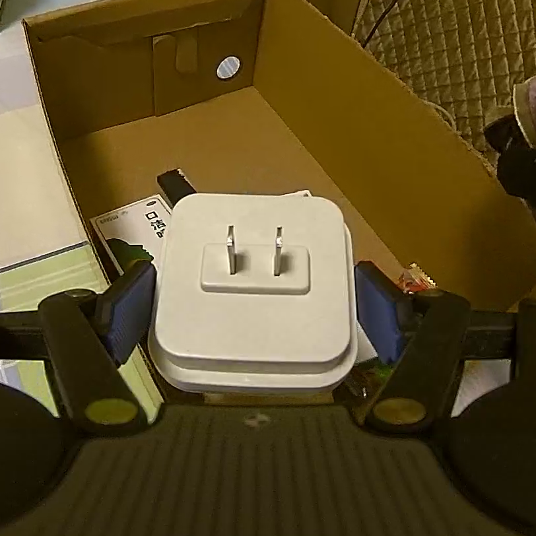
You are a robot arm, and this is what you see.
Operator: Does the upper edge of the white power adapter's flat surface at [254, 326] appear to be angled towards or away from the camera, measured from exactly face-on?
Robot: Away.
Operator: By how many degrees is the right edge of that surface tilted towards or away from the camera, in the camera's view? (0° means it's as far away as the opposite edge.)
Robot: Towards by 1°.
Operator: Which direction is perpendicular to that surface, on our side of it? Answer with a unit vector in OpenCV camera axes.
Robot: [0.01, -0.54, -0.84]
